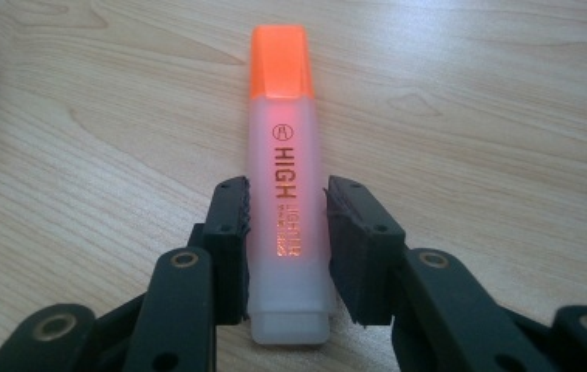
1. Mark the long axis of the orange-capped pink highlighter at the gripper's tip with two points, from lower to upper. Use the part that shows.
(292, 343) and (278, 25)
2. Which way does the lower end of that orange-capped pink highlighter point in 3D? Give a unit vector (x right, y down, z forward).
(0.05, 0.92, -0.40)
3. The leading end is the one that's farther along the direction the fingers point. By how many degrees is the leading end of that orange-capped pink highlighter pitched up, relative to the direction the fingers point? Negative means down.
49
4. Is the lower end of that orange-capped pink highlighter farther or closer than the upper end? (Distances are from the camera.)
closer
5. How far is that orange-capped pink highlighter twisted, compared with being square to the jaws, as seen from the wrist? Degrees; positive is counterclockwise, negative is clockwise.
1
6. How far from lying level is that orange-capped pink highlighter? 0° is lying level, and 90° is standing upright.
4°
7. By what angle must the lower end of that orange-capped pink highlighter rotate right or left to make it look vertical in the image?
turn it left by 2°
